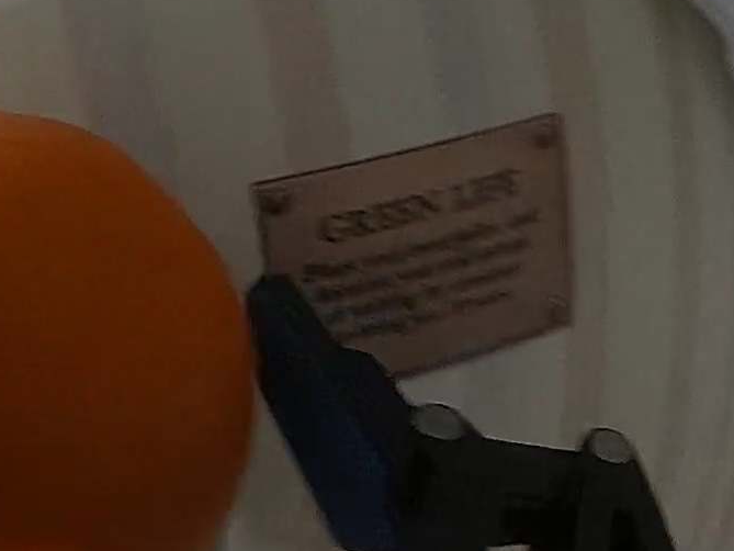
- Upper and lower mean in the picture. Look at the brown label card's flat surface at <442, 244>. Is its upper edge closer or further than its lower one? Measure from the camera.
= Closer.
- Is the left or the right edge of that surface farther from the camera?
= Right.
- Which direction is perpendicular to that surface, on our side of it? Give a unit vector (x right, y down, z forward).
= (0.27, 0.22, -0.94)
